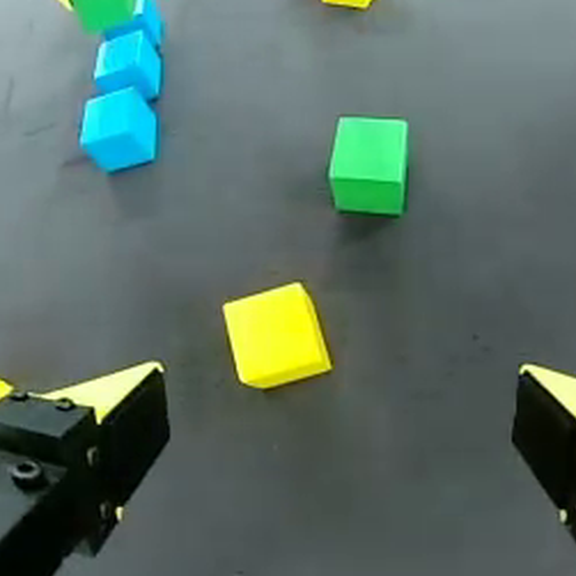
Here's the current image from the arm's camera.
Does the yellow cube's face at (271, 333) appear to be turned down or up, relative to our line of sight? Up.
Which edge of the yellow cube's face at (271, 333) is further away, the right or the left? Left.
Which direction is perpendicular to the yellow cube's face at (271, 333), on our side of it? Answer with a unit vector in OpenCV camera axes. (-0.20, -0.30, -0.93)
